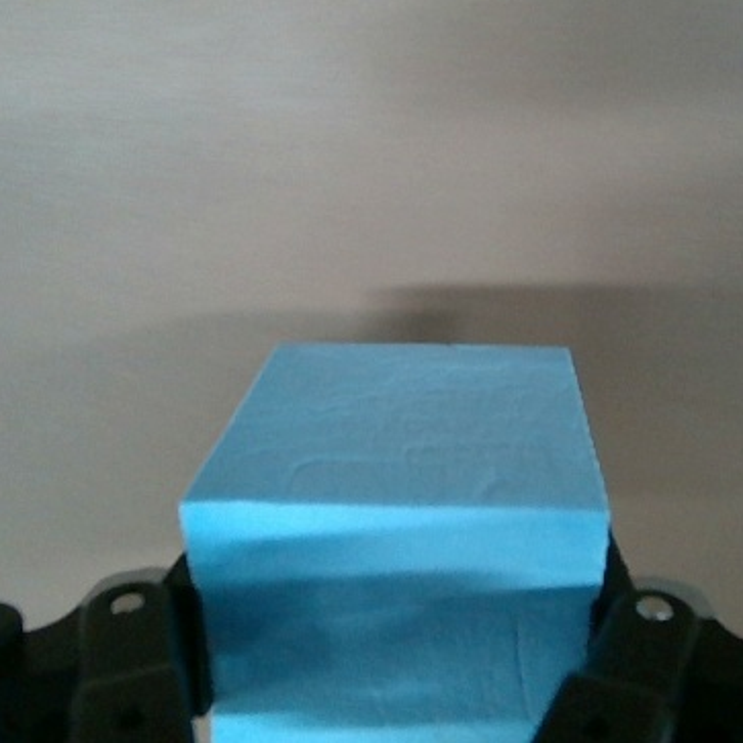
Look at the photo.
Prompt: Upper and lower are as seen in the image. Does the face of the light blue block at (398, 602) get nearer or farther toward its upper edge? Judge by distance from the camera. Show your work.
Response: Normal (right, down, forward): [-0.10, 0.40, -0.91]
Result: Nearer.

